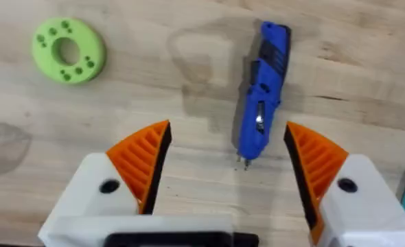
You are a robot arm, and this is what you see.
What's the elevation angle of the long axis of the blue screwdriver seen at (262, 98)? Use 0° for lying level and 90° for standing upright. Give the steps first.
Ends: lower (246, 169); upper (280, 23)
Axis, upper to lower (right, down, forward): (-0.18, 0.95, 0.24)
Up: (0.02, 0.28, -0.96)
Result: 2°
